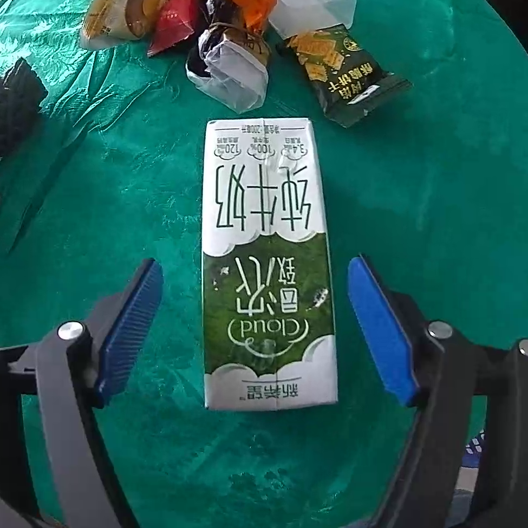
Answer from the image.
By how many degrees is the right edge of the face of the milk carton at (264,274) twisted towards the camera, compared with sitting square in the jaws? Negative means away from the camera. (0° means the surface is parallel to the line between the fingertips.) 0
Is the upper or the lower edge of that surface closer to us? lower
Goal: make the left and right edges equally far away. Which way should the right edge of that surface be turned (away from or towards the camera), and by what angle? turn it towards the camera by 2°
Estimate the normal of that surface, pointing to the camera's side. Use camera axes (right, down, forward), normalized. [0.04, -0.21, -0.98]
